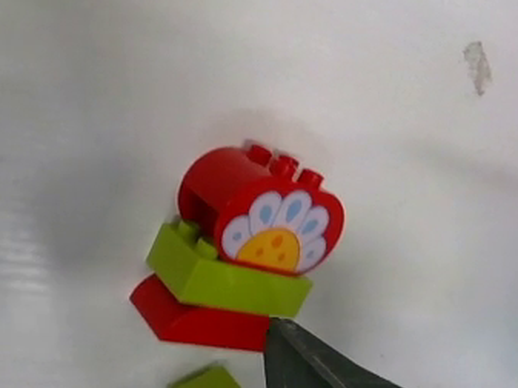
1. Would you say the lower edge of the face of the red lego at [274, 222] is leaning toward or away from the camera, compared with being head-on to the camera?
away
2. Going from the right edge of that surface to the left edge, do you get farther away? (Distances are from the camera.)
no
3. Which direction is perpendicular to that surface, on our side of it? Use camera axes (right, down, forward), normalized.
x=0.55, y=0.39, z=-0.74
